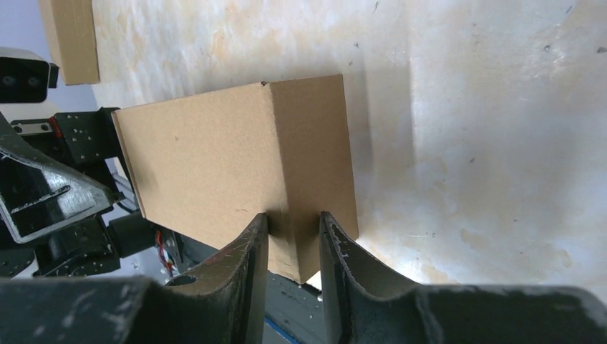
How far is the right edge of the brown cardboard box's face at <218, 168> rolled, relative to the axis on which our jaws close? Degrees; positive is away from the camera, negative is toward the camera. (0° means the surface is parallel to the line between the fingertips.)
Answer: -42
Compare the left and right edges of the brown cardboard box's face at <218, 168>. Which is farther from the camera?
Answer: Left
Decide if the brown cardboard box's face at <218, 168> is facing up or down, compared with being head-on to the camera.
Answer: Down
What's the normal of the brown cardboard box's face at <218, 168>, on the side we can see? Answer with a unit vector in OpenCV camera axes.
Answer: (-0.67, 0.29, -0.69)
